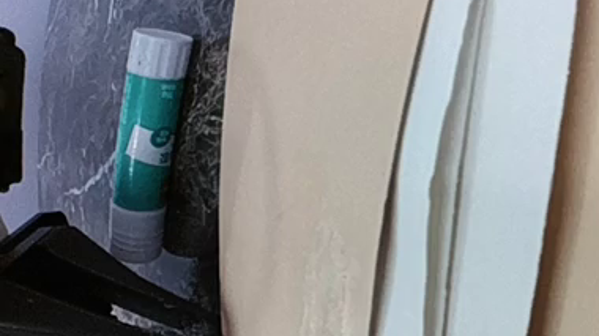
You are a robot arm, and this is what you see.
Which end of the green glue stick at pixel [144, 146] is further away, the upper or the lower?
Lower

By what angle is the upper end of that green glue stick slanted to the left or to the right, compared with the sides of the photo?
Right by 7°

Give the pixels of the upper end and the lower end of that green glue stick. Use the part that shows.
[163, 30] and [135, 262]

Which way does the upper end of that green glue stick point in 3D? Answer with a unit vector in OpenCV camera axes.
(0.20, -0.93, -0.31)

